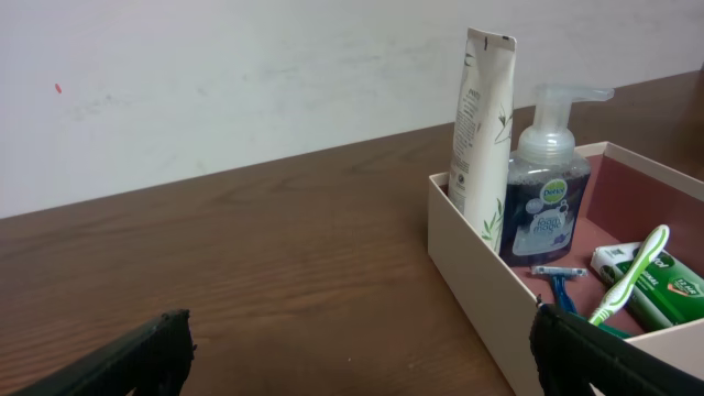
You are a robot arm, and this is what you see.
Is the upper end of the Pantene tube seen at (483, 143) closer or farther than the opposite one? Closer
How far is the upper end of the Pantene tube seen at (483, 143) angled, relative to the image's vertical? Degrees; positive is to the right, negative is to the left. 5
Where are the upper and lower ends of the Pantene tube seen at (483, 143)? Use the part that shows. (492, 27) and (473, 249)
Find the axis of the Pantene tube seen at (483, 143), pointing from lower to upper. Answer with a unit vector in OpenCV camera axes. [-0.07, -0.91, -0.41]
